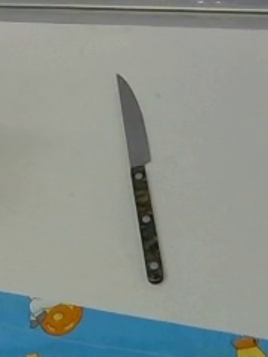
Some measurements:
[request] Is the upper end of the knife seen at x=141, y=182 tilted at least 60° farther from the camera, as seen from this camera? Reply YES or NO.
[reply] NO
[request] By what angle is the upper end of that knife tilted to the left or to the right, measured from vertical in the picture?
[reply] Left by 8°.
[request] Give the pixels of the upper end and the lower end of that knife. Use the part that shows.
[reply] x=126, y=73 and x=155, y=283
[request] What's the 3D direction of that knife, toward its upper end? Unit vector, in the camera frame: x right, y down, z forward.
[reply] x=-0.11, y=-0.72, z=0.69
